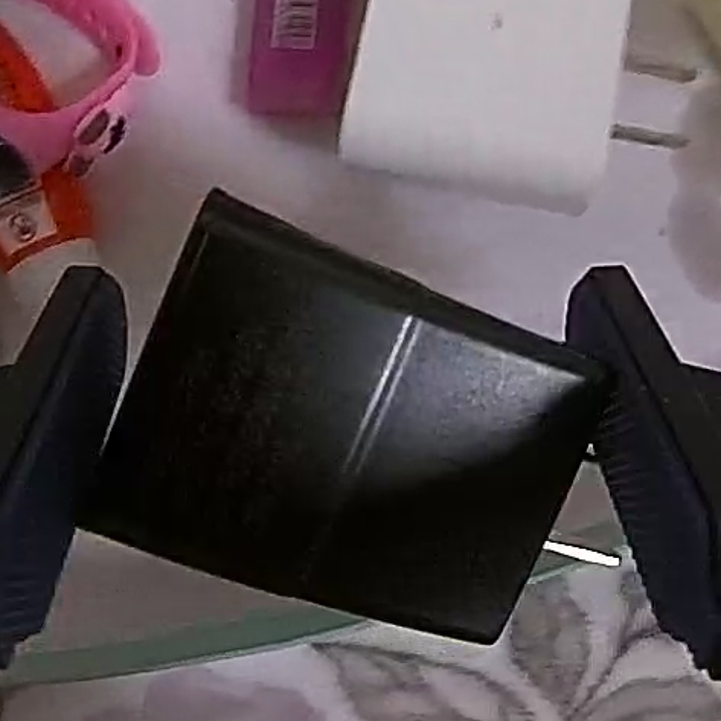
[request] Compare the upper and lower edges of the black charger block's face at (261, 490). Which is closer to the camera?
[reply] Upper.
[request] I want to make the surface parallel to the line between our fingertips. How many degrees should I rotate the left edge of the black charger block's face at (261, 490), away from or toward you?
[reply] Turn it 6° away from me.
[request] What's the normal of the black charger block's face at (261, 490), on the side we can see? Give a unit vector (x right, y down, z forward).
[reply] (0.13, 0.14, -0.98)
